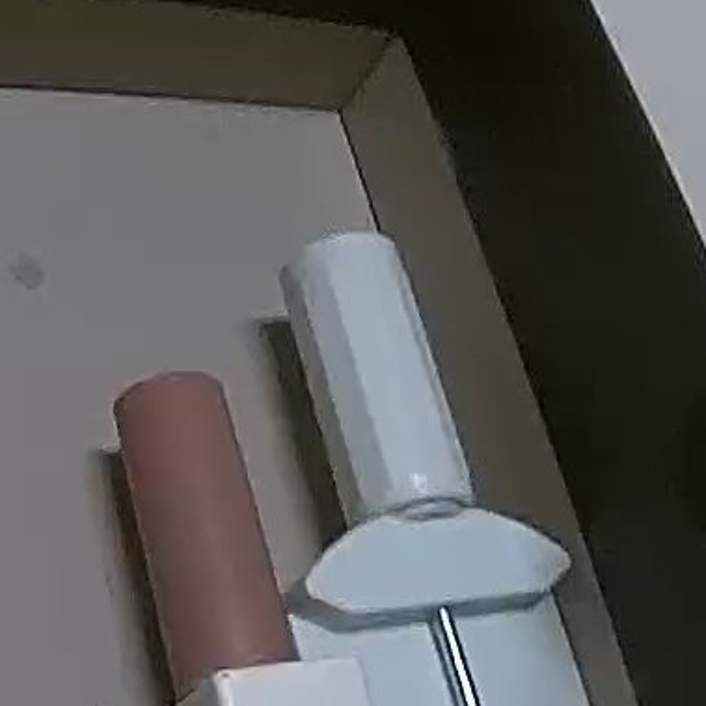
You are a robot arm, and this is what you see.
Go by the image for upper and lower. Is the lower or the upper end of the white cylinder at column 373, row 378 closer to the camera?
lower
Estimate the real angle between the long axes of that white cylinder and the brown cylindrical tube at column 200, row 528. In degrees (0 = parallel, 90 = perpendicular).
2°
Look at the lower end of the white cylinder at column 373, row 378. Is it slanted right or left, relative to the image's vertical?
right
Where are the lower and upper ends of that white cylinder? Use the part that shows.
column 412, row 521 and column 334, row 235
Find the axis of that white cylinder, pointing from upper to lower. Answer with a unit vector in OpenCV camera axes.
x=0.23, y=0.87, z=-0.44
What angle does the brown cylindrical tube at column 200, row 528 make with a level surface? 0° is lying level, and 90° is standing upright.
1°
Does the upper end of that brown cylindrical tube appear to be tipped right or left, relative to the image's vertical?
left
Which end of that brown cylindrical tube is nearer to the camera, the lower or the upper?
lower
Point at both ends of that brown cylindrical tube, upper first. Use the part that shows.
column 164, row 374 and column 238, row 682
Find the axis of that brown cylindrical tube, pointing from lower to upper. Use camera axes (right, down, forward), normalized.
x=-0.26, y=-0.87, z=0.41
